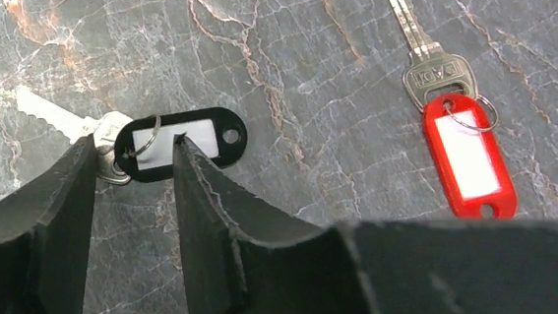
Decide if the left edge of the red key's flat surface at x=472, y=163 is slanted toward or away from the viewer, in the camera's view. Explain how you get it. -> Normal (right, down, forward): (0.28, -0.04, -0.96)
Result: toward the viewer
